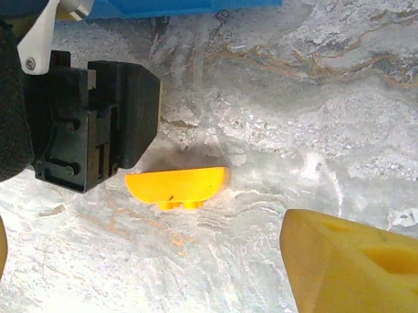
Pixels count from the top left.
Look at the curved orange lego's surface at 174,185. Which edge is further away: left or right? left
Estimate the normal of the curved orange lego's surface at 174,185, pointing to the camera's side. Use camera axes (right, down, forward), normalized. (-0.17, 0.02, -0.99)
